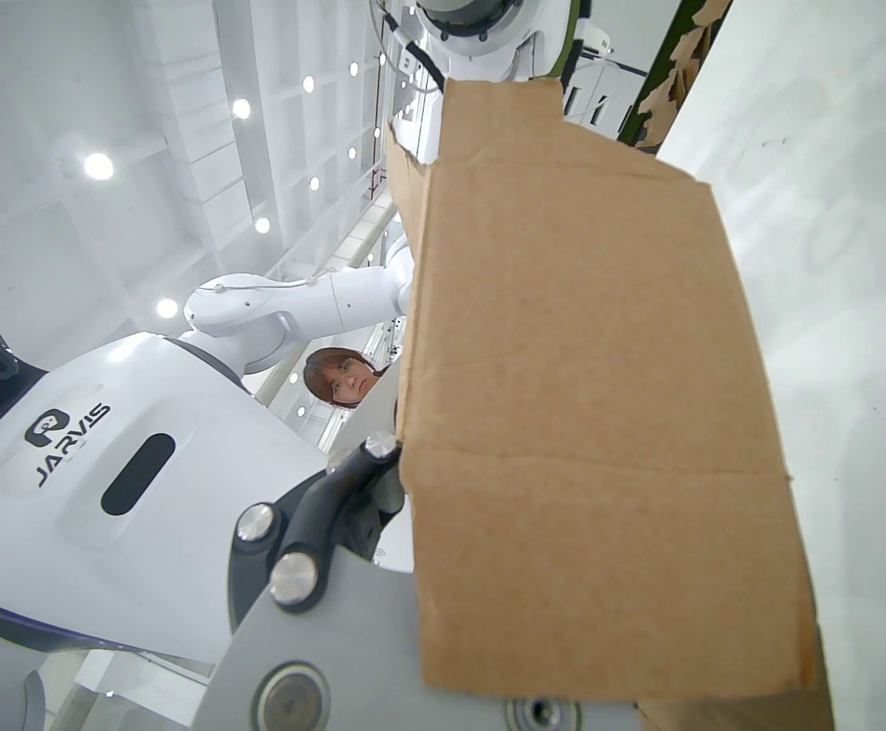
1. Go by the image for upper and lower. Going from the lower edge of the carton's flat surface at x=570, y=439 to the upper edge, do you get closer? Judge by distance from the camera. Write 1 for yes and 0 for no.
0
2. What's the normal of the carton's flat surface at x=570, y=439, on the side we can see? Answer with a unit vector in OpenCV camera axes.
x=0.01, y=-0.35, z=-0.94
